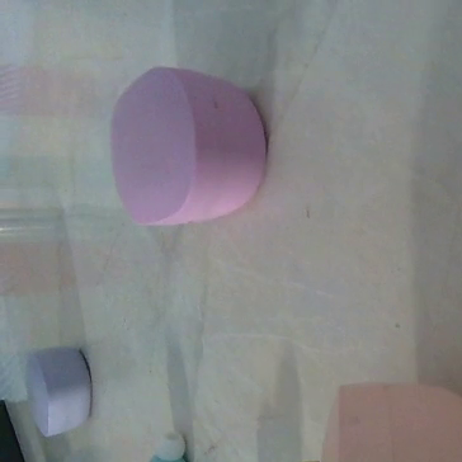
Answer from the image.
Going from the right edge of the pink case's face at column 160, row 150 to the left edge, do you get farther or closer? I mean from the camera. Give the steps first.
Normal (right, down, forward): [-0.85, 0.08, -0.52]
Result: farther

